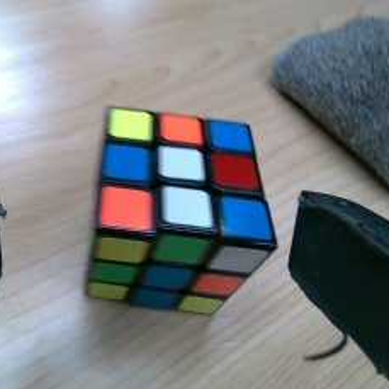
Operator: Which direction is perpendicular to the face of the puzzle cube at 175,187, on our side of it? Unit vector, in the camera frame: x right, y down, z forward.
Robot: x=0.24, y=-0.60, z=-0.76
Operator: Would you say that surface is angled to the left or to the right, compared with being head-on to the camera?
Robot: to the right
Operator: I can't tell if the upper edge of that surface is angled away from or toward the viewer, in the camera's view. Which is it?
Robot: away from the viewer
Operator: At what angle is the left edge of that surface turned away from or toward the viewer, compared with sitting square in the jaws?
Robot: toward the viewer by 3 degrees
